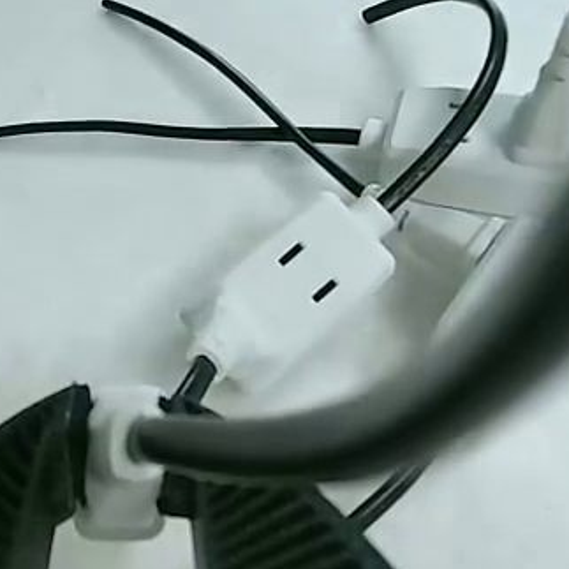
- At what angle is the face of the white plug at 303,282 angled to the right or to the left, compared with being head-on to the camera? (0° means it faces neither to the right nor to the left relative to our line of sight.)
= 0 degrees
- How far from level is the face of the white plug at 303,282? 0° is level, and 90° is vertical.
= 0 degrees
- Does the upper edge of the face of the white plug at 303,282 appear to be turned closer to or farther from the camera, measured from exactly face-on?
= farther from the camera
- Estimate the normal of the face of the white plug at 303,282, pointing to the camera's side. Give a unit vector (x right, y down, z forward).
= [-0.01, -0.47, -0.89]
